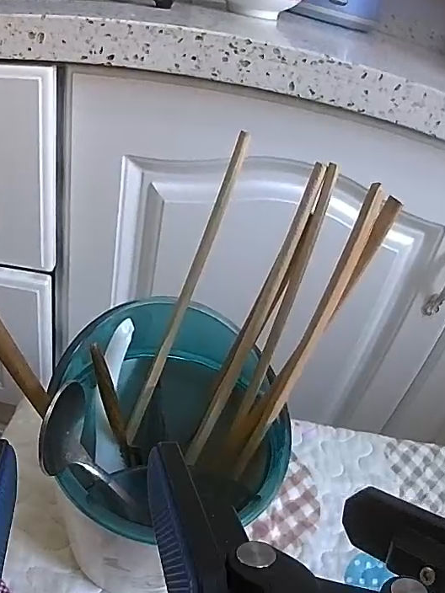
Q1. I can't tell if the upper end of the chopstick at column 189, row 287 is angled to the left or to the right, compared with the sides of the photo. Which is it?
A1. Right

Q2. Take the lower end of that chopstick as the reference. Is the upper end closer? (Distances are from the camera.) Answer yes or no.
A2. Yes

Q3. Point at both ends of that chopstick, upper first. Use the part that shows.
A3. column 246, row 131 and column 125, row 442

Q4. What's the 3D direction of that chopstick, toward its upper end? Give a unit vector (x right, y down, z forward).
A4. x=0.38, y=-0.88, z=-0.29

